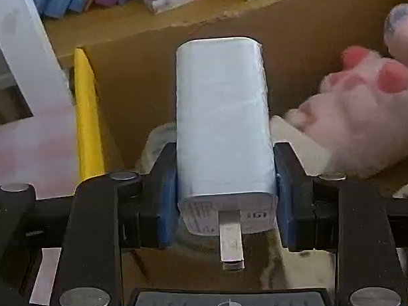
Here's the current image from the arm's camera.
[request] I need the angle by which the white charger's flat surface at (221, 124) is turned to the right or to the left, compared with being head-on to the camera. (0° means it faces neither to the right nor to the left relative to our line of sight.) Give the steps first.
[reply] Normal (right, down, forward): [-0.10, -0.43, -0.90]
Result: 4 degrees left
